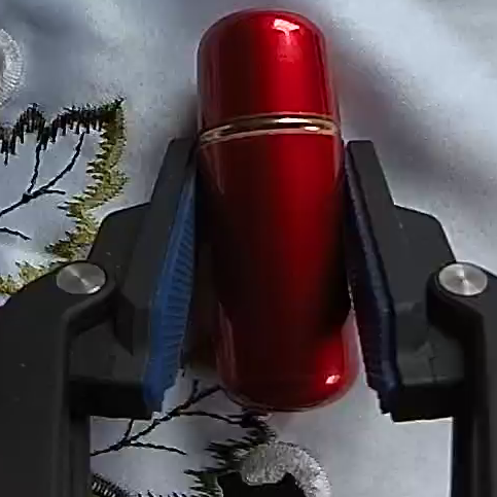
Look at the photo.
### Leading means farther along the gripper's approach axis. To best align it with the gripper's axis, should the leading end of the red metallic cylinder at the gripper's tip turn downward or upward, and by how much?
turn it 58 degrees downward

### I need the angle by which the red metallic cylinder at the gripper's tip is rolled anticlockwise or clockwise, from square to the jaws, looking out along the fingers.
4 degrees anticlockwise

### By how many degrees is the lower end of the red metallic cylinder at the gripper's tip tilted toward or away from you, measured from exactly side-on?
3 degrees away from me

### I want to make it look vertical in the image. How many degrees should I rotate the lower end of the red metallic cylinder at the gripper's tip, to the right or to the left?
turn it 4 degrees to the left

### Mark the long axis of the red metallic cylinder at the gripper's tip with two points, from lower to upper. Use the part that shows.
288,410 and 261,9

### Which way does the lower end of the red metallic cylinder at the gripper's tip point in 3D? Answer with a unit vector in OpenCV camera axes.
x=0.06, y=0.99, z=0.11

